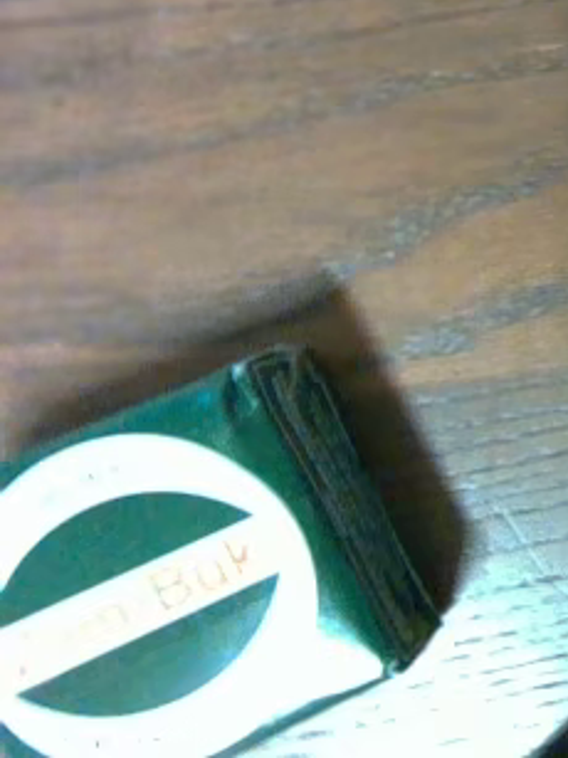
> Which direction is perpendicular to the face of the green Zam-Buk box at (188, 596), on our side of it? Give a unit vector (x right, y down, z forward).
x=-0.40, y=0.13, z=-0.91
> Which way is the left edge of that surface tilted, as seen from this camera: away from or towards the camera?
away
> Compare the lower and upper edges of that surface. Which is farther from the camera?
lower
